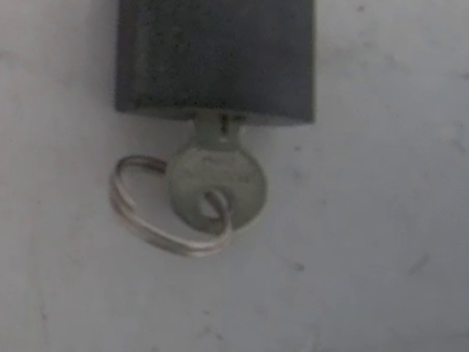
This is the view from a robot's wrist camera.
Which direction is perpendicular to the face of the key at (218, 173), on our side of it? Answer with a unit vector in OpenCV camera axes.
[0.40, 0.01, -0.92]

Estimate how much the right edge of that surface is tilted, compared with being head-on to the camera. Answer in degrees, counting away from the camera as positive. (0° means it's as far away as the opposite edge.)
23

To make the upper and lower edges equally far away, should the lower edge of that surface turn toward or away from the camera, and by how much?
0°.

